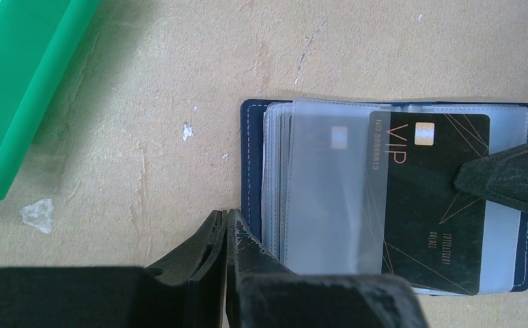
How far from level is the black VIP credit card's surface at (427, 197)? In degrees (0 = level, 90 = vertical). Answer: 14 degrees
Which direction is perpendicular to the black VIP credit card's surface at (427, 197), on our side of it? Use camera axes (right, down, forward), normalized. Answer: x=-0.10, y=0.06, z=-0.99
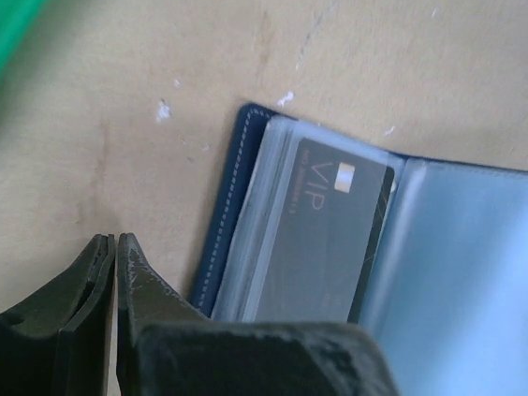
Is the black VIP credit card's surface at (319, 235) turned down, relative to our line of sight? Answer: Yep
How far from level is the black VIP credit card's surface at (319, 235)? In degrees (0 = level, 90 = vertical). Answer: 1 degree
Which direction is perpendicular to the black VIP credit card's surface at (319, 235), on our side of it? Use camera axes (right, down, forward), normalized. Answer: x=0.53, y=0.12, z=-0.84
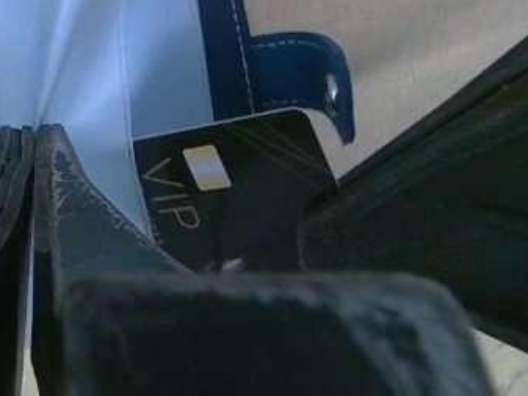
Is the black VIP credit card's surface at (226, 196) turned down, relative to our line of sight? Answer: Yep
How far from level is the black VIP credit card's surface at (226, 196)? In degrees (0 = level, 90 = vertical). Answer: 36 degrees
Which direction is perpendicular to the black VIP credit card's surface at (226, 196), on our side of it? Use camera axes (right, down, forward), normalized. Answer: x=-0.17, y=0.22, z=-0.96
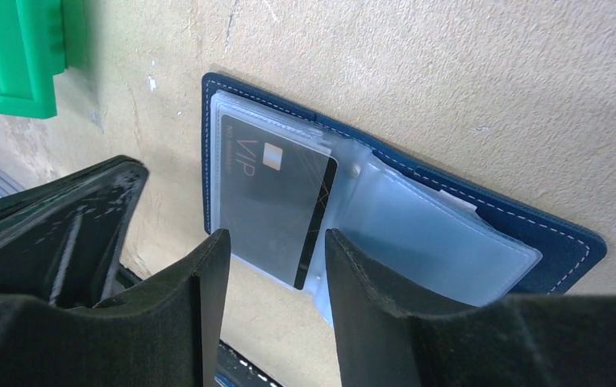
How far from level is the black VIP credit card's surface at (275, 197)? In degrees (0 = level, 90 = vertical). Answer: 3 degrees
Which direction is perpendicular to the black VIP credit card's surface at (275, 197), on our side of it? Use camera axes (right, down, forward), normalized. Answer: x=-0.48, y=0.50, z=-0.73
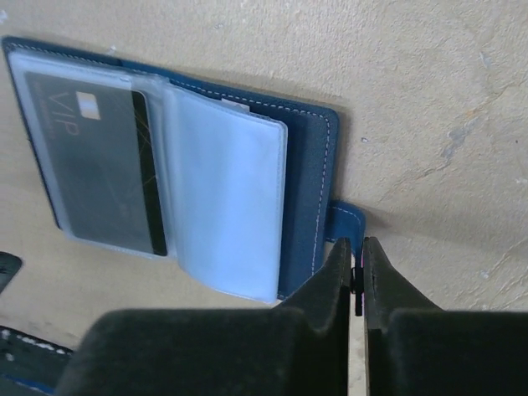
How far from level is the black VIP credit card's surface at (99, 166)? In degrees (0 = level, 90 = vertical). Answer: 3 degrees
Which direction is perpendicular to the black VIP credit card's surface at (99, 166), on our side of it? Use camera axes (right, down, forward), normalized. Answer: x=-0.40, y=0.44, z=-0.80
